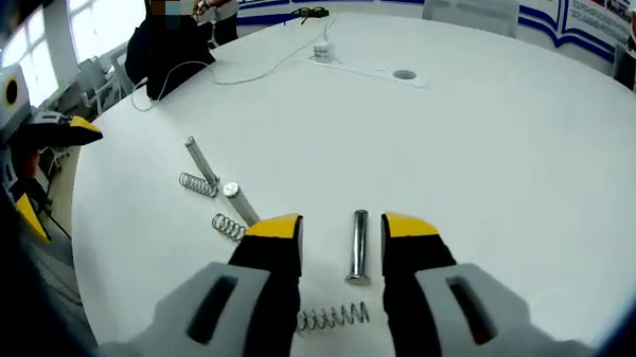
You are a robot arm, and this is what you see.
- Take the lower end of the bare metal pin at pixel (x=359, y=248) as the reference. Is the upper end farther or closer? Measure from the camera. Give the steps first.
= Ends: upper (x=361, y=210); lower (x=356, y=285)
Axis, lower to upper (right, down, forward): (0.18, -0.72, 0.67)
Result: farther
